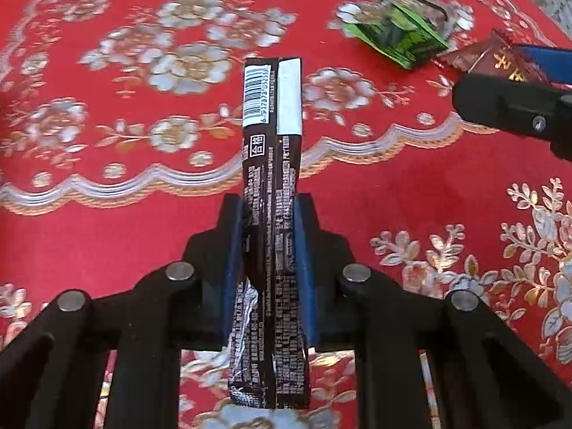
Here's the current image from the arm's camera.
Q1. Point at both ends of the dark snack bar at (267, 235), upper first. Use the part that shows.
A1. (271, 58) and (263, 408)

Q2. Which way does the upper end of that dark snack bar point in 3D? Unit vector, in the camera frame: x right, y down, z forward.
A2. (0.00, -0.96, 0.27)

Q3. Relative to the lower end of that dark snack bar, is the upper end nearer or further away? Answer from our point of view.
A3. further away

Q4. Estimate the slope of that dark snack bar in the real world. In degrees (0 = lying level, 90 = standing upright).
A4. 8 degrees

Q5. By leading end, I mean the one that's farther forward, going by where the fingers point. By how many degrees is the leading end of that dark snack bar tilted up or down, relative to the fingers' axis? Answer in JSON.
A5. {"direction": "up", "degrees": 43}

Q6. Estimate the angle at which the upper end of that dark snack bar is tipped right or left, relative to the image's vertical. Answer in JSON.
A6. {"direction": "right", "degrees": 1}

